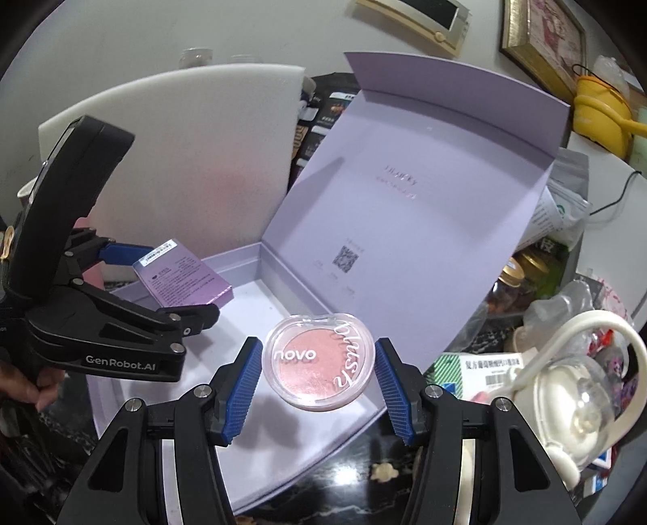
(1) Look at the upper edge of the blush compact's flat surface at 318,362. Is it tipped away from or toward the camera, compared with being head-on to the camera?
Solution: Away from the camera
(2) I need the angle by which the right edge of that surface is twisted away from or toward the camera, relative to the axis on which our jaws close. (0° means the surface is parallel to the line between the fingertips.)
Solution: Toward the camera by 8 degrees
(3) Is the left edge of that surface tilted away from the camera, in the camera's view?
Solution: Yep
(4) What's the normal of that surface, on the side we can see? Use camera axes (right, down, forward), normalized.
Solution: [-0.11, -0.71, -0.70]
